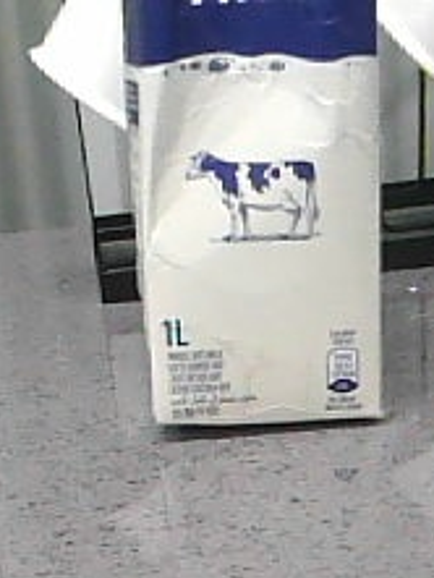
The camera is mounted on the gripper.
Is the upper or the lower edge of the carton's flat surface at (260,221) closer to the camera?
Upper.
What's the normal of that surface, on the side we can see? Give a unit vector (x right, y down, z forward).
x=-0.02, y=0.26, z=-0.97
